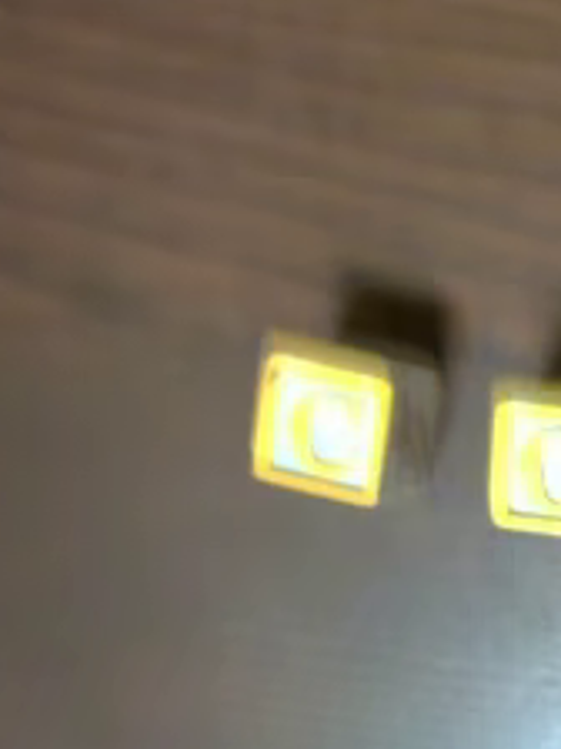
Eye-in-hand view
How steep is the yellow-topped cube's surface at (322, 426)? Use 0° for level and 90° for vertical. 0 deg.
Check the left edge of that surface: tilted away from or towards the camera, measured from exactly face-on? Away from the camera.
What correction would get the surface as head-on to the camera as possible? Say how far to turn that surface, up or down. Turn it 7 deg up.
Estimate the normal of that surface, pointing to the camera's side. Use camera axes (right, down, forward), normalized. (-0.47, 0.07, -0.88)
